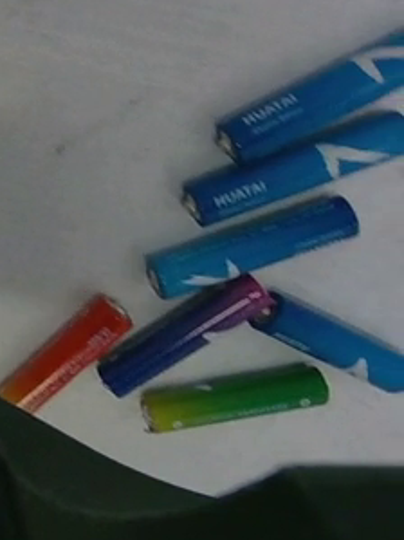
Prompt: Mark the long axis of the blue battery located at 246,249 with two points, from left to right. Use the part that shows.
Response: 150,281 and 355,213

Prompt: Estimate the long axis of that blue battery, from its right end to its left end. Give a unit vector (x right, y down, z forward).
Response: [-0.92, 0.34, -0.19]

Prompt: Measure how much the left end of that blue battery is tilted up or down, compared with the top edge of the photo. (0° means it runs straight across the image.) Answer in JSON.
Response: {"direction": "down", "degrees": 18}

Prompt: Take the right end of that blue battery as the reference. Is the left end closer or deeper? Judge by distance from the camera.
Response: closer

